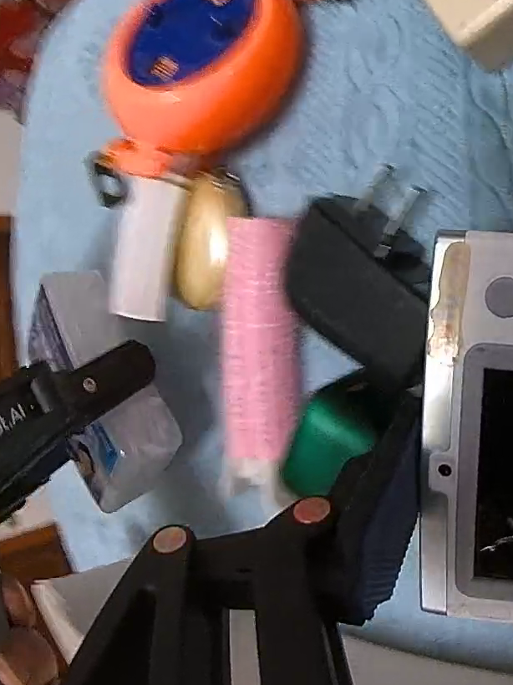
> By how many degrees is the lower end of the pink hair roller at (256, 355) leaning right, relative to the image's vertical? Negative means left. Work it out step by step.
Ends: lower (267, 493); upper (259, 217)
Result: 2
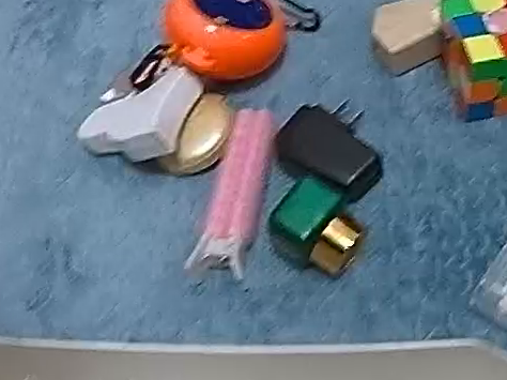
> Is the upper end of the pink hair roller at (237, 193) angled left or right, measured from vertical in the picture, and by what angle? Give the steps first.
Ends: upper (261, 109); lower (214, 278)
Result: Right by 15 degrees.
